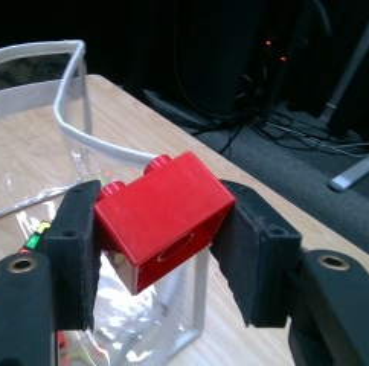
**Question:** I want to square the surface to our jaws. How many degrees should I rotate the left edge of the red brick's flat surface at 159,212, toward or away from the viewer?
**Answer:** 0 deg

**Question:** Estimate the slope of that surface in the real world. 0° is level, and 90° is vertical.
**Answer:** 20 deg

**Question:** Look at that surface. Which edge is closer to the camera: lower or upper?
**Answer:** Lower

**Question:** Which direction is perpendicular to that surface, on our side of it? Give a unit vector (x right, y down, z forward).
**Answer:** (0.16, -0.48, -0.86)

